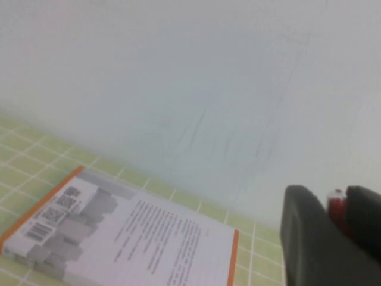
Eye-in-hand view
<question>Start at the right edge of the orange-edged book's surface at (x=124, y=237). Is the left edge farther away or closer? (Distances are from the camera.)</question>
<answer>closer</answer>
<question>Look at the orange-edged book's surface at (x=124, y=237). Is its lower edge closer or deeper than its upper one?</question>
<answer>closer</answer>
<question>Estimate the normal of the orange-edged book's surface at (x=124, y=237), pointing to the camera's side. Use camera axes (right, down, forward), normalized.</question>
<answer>(0.31, -0.86, -0.42)</answer>
